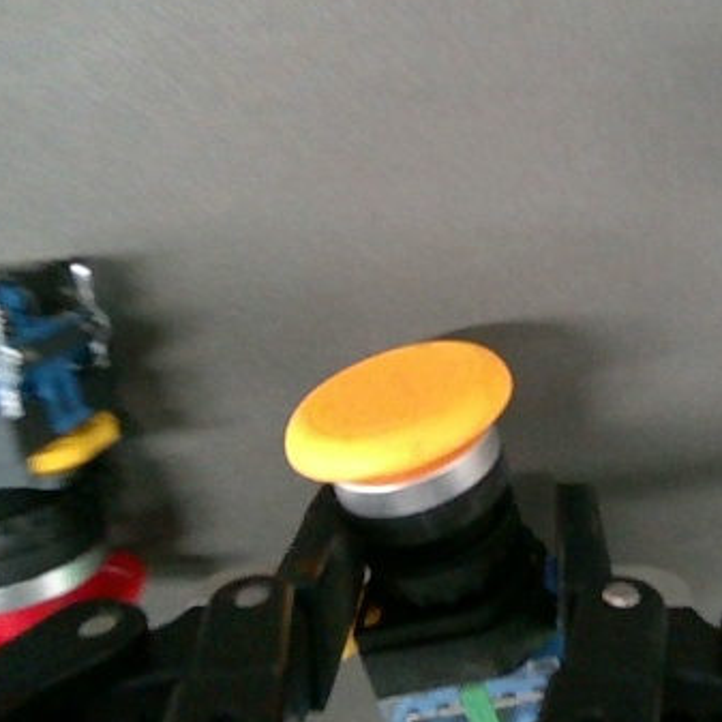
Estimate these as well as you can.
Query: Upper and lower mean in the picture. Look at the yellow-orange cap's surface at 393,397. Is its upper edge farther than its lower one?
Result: yes
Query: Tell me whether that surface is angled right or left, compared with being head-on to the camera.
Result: left
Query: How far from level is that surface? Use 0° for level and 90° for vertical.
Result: 83 deg
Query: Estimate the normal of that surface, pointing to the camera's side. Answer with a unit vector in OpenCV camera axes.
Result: [-0.21, -0.86, -0.47]
